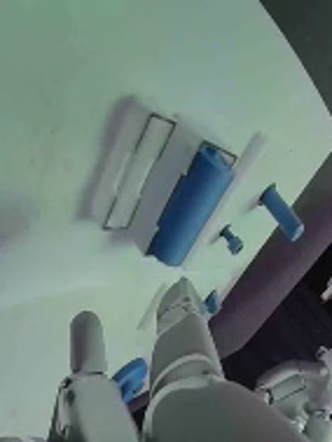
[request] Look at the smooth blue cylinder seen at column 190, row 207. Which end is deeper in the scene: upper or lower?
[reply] Lower
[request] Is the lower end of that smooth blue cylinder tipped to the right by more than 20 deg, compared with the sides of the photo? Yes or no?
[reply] No
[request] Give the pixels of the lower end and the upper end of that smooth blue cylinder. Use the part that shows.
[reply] column 159, row 261 and column 222, row 154
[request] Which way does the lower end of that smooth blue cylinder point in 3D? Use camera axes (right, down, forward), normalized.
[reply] [-0.49, 0.73, 0.47]
